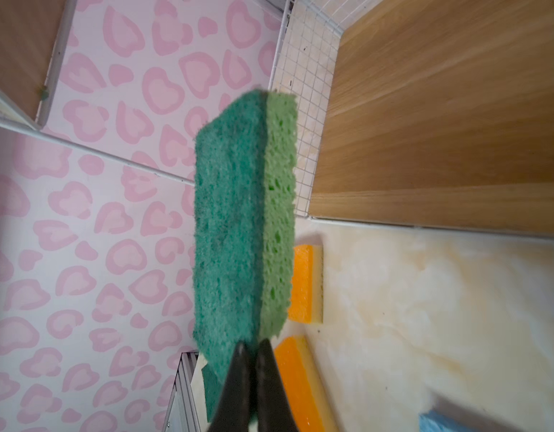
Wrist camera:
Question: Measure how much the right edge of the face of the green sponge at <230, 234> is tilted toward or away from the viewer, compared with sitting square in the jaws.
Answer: toward the viewer by 60°

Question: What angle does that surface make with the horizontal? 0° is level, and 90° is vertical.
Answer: 12°

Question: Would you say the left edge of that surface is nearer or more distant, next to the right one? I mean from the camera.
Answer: more distant

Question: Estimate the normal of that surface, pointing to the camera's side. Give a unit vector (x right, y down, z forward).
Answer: x=-0.80, y=0.01, z=-0.60

